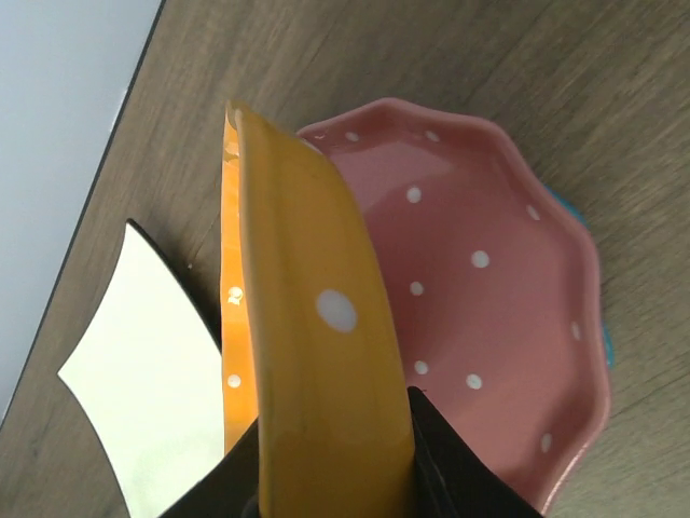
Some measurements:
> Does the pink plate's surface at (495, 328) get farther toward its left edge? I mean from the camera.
yes
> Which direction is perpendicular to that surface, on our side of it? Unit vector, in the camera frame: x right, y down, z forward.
(-0.62, -0.01, -0.78)
